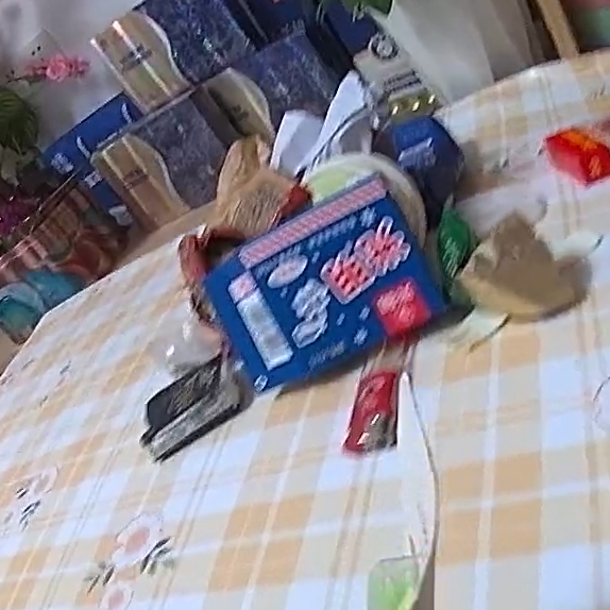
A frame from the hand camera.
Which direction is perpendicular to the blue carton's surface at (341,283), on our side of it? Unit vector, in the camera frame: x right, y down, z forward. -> (-0.22, 0.14, -0.97)
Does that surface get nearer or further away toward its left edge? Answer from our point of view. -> Further away
